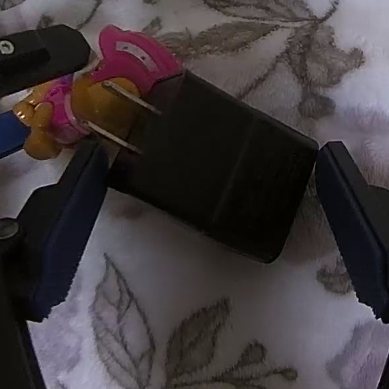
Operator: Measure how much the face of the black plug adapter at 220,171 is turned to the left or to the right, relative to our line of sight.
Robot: 22 degrees to the right
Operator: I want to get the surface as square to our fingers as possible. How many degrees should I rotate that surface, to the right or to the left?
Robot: turn it 24 degrees to the left
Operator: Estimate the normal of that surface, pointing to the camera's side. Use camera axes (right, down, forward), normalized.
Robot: x=0.32, y=0.05, z=-0.95
